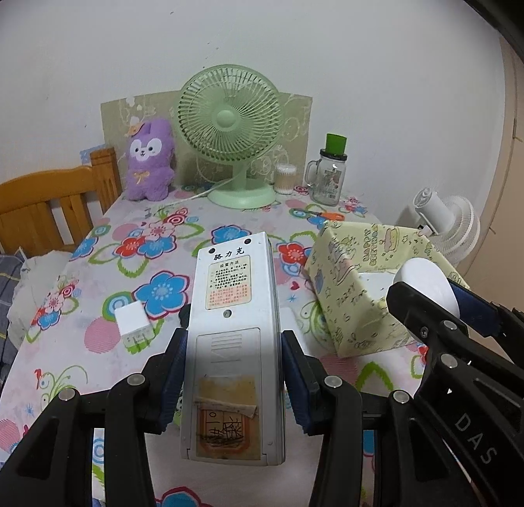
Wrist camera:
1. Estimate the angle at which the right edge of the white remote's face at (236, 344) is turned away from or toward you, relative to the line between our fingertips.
Toward me by 20 degrees
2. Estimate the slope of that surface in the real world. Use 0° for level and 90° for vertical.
24 degrees
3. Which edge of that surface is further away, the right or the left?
The left edge
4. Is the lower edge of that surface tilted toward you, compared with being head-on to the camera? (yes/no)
Yes
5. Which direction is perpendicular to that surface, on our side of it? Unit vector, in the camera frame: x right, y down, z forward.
x=-0.24, y=-0.61, z=-0.75
